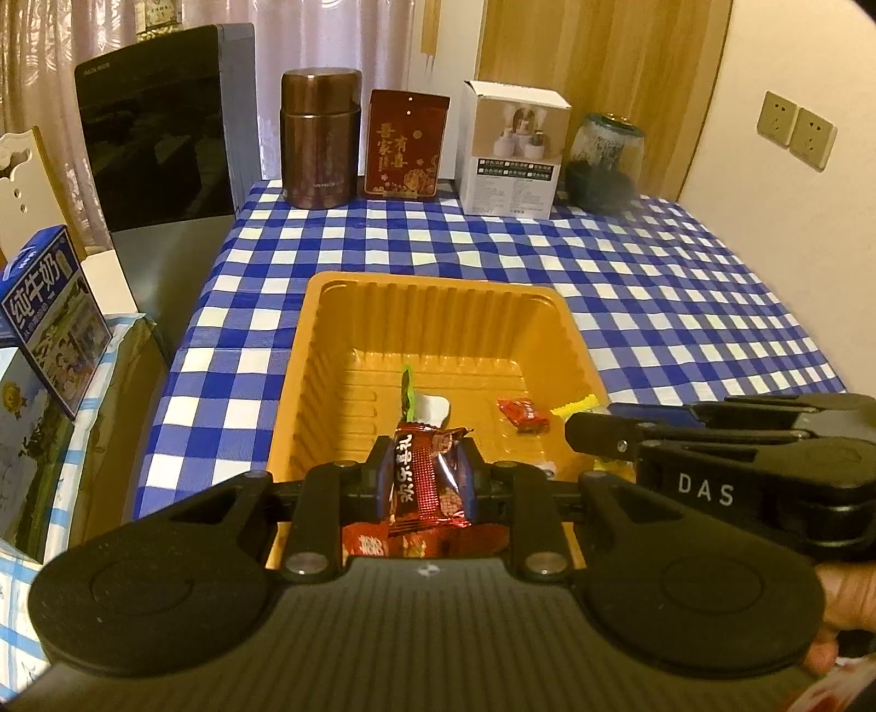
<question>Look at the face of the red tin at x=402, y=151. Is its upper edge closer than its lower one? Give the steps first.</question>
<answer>Normal (right, down, forward): (0.13, 0.72, -0.68)
Result: Yep.</answer>
